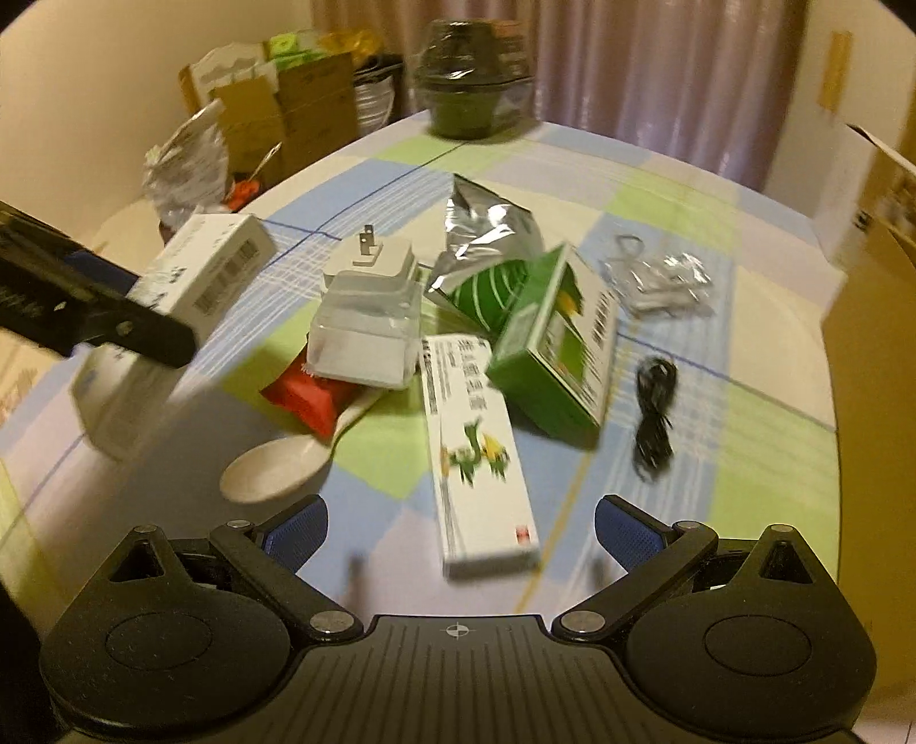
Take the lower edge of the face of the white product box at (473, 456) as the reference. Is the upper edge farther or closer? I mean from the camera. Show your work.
Normal (right, down, forward): (-0.01, -0.68, -0.73)
Result: Farther
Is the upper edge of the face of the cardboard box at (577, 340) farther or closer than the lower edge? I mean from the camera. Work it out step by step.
Normal (right, down, forward): (0.62, -0.36, -0.70)
Result: Farther
